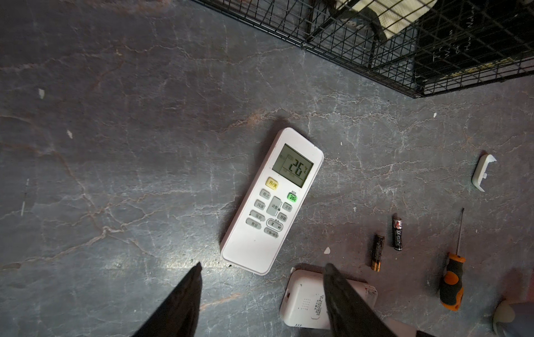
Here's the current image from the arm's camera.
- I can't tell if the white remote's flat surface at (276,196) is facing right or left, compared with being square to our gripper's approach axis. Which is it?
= Right.
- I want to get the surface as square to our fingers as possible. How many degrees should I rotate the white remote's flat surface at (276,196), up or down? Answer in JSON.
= {"turn": "down", "degrees": 20}
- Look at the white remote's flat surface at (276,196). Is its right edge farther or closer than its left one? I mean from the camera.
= Farther.
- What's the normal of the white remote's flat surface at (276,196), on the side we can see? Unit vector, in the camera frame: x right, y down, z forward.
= x=0.37, y=0.11, z=-0.92
